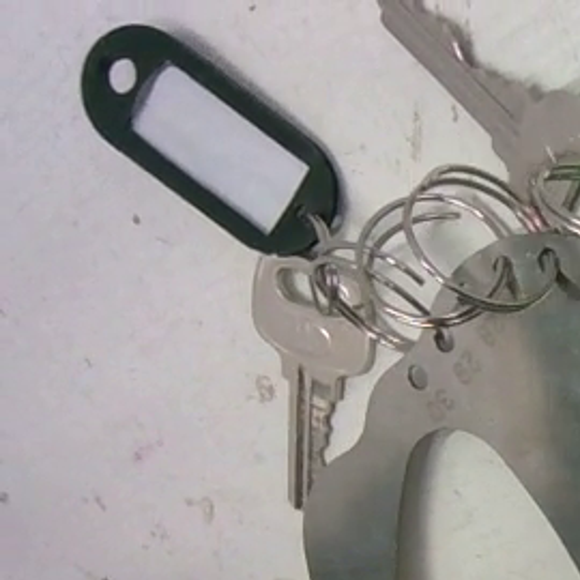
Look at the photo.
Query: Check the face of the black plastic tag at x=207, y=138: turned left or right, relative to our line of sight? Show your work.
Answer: Normal (right, down, forward): (-0.72, 0.11, -0.69)
Result: left
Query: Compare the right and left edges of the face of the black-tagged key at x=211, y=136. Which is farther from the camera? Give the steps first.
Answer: Normal (right, down, forward): (-0.72, 0.11, -0.68)
Result: left
